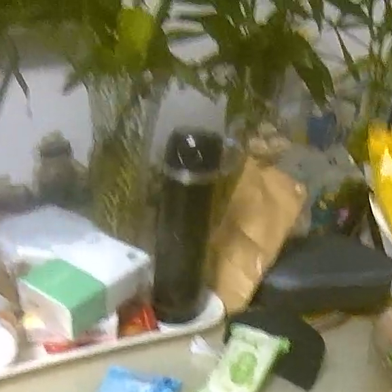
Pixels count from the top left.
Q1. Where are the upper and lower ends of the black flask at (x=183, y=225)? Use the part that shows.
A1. (x=193, y=128) and (x=176, y=323)

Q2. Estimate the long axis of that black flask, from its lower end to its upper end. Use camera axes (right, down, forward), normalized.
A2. x=0.08, y=-0.94, z=-0.32

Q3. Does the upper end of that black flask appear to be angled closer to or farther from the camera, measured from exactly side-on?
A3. closer

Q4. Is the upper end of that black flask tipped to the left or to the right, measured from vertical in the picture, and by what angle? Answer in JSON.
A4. {"direction": "right", "degrees": 5}

